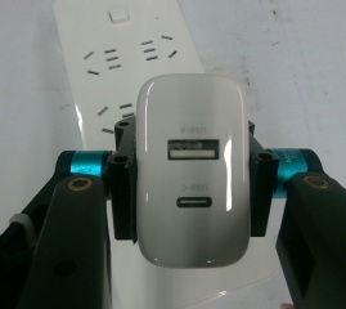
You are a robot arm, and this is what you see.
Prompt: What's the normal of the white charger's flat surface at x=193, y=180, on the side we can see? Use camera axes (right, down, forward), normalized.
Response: [0.00, -0.08, -1.00]

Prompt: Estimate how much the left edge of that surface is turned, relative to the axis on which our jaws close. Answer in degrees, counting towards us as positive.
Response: -3

